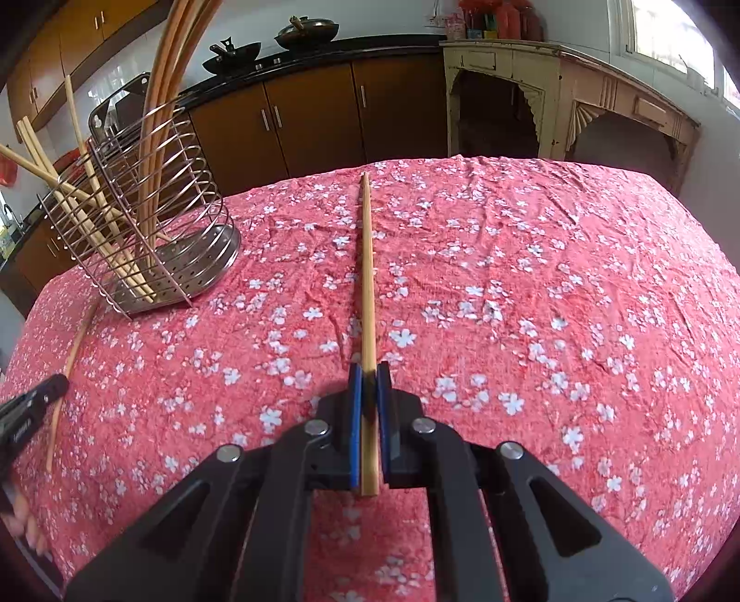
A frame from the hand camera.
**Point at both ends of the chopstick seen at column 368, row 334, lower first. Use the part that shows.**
column 370, row 495 and column 366, row 172

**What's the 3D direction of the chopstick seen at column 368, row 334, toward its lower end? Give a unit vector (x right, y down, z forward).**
x=0.01, y=0.76, z=-0.65

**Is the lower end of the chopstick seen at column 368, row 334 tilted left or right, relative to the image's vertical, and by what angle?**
1 degree right

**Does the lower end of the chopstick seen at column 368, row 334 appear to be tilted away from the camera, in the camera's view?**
no

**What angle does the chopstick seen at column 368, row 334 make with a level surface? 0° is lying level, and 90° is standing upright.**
1 degree

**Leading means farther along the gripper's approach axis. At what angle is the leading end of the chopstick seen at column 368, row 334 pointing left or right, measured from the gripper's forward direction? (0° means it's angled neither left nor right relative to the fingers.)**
1 degree left

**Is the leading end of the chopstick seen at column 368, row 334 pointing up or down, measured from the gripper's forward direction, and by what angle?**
35 degrees up

